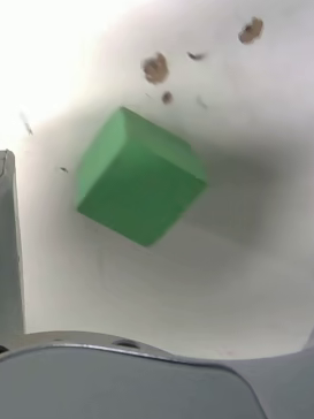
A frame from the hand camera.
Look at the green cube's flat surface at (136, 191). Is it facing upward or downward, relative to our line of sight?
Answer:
downward
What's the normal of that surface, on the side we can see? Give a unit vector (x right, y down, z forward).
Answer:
(0.14, 0.54, -0.83)
